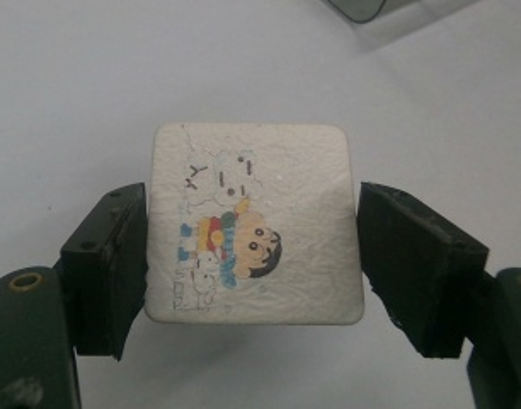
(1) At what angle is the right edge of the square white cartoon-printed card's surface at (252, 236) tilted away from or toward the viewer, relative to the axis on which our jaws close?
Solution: 1 deg toward the viewer
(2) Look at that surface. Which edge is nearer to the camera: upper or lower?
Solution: the lower edge
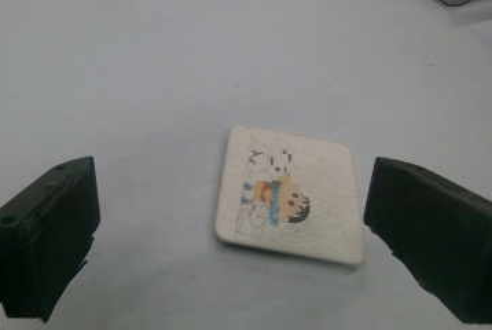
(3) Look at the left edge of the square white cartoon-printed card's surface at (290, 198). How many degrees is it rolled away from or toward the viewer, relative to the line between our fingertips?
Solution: 4 deg toward the viewer
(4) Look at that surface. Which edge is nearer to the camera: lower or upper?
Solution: the lower edge
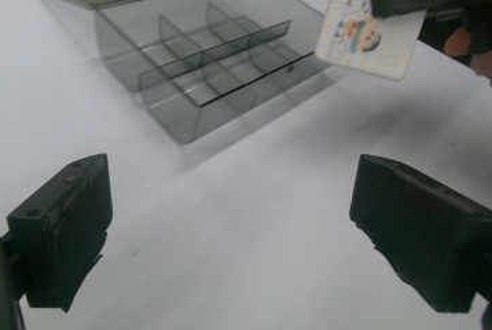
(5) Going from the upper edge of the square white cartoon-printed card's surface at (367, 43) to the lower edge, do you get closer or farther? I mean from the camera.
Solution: closer
